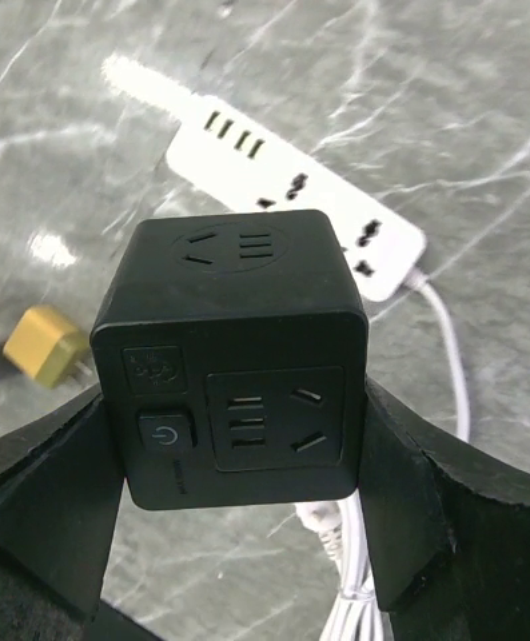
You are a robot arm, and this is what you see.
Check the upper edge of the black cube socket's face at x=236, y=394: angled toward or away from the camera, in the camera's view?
Toward the camera.
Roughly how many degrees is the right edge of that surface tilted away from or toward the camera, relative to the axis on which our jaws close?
Away from the camera by 2 degrees.
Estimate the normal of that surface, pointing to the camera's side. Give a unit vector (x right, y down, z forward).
[0.03, 0.49, -0.87]
